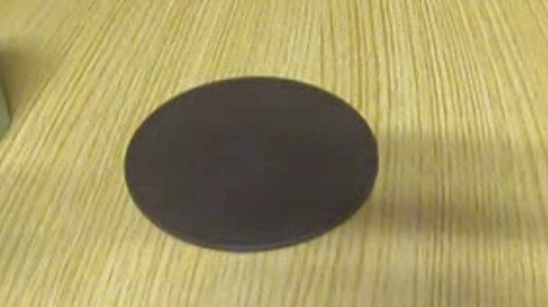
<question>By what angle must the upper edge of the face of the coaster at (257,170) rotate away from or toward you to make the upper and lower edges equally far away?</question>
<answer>Turn it 42 deg toward me</answer>
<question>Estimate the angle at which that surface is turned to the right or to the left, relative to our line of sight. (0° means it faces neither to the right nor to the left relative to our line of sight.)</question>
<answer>4 deg left</answer>
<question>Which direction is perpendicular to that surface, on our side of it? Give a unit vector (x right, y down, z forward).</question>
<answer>[-0.03, -0.69, -0.72]</answer>
